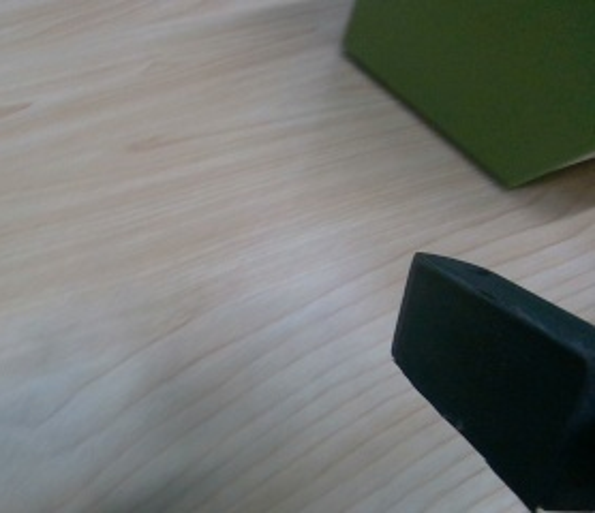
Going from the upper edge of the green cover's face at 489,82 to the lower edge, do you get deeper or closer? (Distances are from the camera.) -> deeper
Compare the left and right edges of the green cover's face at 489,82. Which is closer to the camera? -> right
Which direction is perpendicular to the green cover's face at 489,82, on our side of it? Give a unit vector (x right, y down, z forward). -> x=-0.83, y=0.29, z=-0.48
